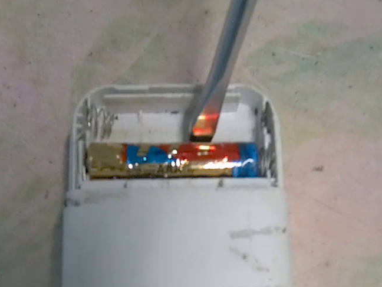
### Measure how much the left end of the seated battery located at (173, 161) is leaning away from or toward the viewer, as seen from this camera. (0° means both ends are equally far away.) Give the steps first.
Ends: left (86, 163); right (260, 158)
Axis, right to left (right, down, forward): [-1.00, 0.02, -0.06]
Result: toward by 1°

